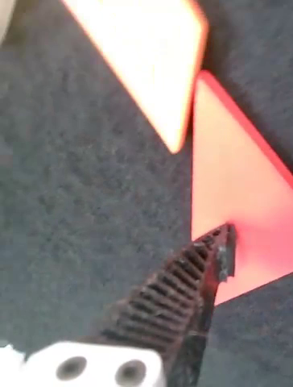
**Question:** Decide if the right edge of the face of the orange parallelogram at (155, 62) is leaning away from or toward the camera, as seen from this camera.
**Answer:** Toward

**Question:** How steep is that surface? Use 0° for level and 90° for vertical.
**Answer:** 4°

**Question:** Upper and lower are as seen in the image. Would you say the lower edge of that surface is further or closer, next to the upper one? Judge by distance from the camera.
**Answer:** Further

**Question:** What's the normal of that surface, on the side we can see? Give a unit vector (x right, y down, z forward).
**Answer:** (-0.42, 0.56, -0.71)

